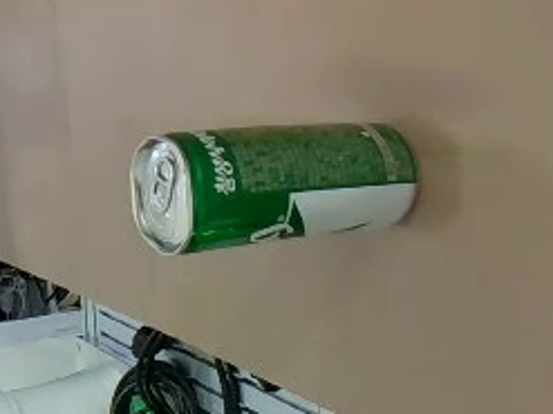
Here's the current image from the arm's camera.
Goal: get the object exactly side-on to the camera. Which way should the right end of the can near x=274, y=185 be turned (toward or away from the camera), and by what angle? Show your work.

Ends: right x=416, y=173; left x=132, y=201
Axis, left to right (right, down, forward): (0.84, -0.10, 0.54)
Result: turn it 34° toward the camera

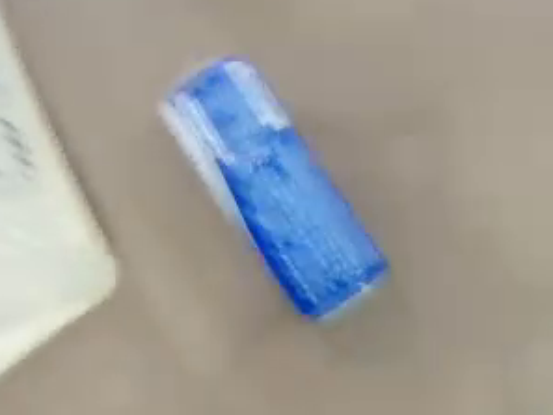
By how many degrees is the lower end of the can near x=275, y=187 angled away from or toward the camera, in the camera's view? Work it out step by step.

Ends: lower x=354, y=303; upper x=199, y=69
Axis, upper to lower (right, down, forward): (0.56, 0.82, -0.07)
Result: 6° toward the camera

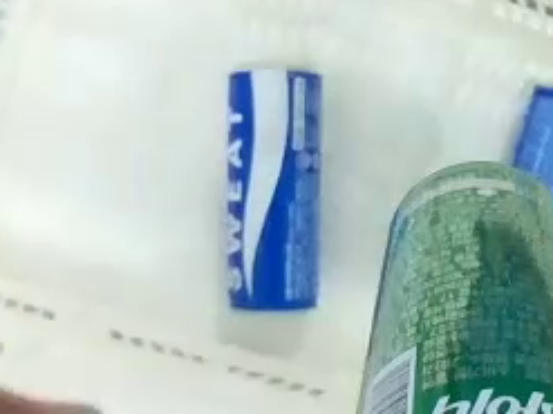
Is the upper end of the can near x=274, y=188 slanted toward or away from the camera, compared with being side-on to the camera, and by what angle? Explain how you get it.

Ends: upper x=277, y=68; lower x=273, y=309
Axis, lower to upper (right, down, forward): (0.01, -1.00, -0.04)
Result: 1° toward the camera

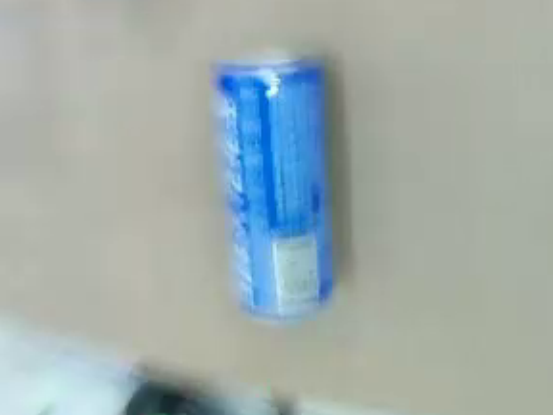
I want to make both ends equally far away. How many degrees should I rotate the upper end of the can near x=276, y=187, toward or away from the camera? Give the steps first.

Ends: upper x=267, y=56; lower x=290, y=318
Axis, lower to upper (right, down, forward): (-0.09, -0.95, -0.29)
Result: turn it 16° away from the camera

